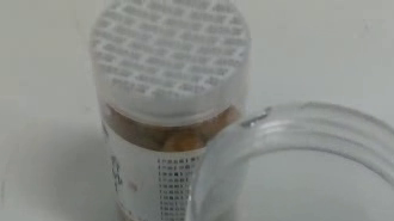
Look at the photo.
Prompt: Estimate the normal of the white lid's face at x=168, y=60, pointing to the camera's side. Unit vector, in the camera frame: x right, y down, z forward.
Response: [-0.01, -0.67, -0.74]

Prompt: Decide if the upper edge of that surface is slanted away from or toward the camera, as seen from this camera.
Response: Away.

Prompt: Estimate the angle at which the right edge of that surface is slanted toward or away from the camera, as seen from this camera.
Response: 3 deg toward.

